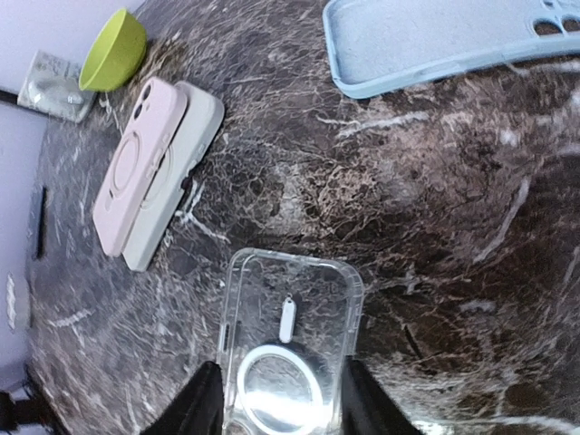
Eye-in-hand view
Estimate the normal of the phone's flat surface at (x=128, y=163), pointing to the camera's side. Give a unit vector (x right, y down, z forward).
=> [-0.57, -0.14, -0.81]
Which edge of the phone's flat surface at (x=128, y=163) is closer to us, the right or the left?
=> The right edge.
